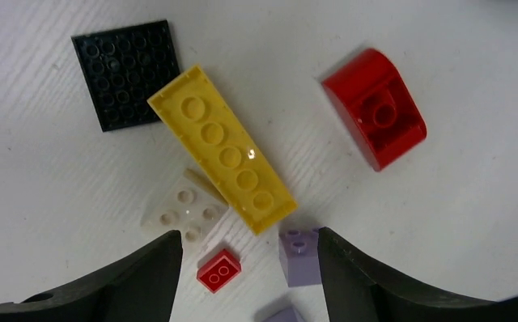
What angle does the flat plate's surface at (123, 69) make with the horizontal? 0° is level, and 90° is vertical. 1°
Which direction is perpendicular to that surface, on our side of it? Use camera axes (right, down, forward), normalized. [0.10, 0.19, -0.98]
